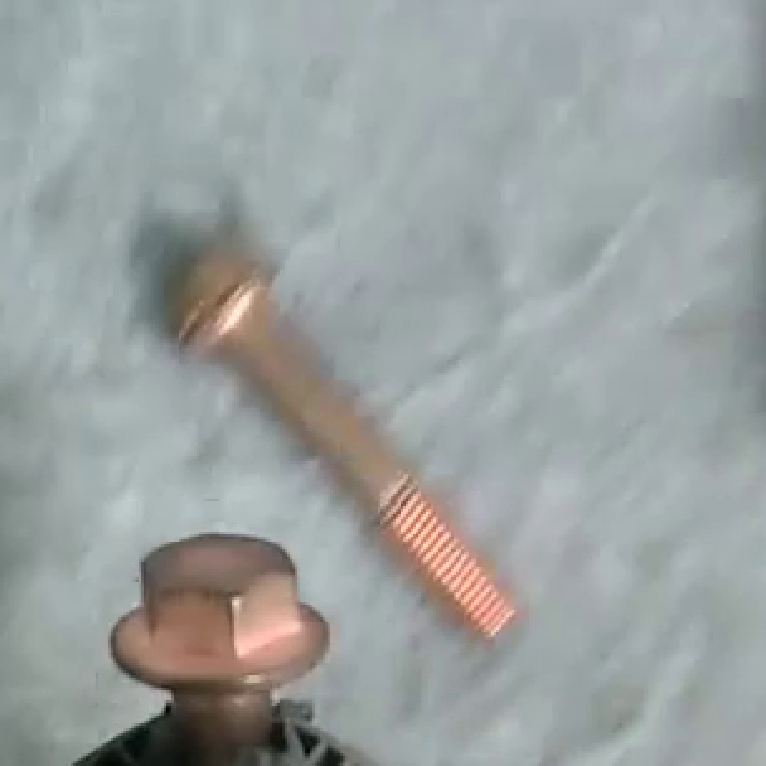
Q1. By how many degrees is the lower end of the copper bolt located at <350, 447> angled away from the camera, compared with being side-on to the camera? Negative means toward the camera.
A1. 2

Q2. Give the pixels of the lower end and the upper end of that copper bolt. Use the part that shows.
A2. <505, 628> and <193, 263>

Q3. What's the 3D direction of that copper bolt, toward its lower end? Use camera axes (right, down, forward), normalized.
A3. x=0.65, y=0.76, z=0.01

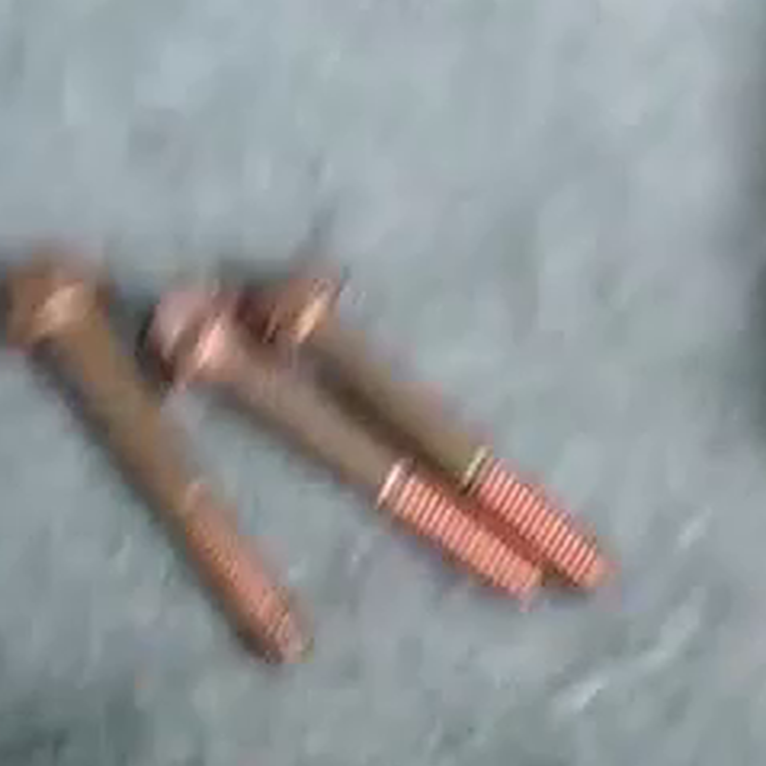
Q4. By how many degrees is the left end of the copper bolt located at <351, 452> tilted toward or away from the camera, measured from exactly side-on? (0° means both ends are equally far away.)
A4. 2° away from the camera

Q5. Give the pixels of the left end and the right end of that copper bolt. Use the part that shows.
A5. <160, 305> and <534, 591>

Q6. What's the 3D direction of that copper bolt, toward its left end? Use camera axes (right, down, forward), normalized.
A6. x=-0.80, y=-0.60, z=0.05

